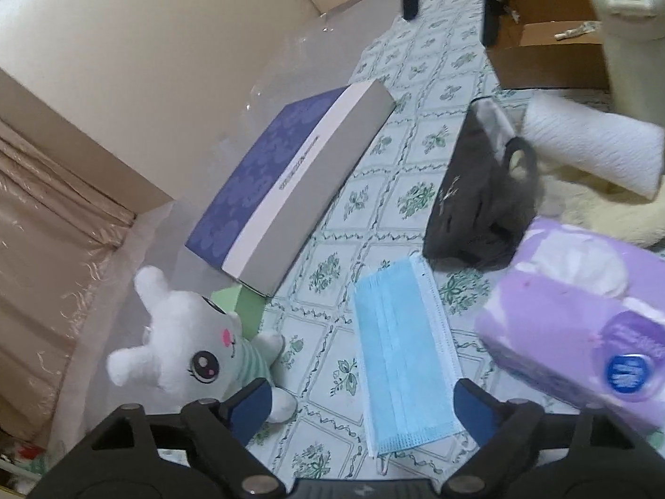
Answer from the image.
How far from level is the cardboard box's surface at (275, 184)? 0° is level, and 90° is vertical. 1 degree.
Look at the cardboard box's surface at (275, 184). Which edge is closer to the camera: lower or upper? The lower edge.
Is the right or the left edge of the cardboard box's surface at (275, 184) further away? The left edge.
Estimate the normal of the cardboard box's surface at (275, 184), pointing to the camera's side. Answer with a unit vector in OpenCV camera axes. x=-0.61, y=-0.52, z=-0.60
